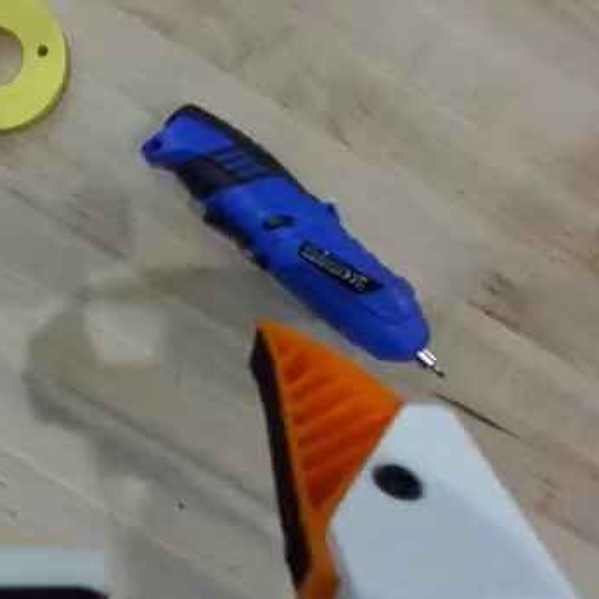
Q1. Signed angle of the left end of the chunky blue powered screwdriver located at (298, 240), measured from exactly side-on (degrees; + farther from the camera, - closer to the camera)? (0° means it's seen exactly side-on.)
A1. -4

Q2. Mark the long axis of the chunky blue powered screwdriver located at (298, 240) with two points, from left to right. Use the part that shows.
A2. (167, 118) and (441, 375)

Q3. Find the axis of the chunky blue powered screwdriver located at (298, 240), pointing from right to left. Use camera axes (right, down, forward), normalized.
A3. [-0.70, -0.70, -0.12]

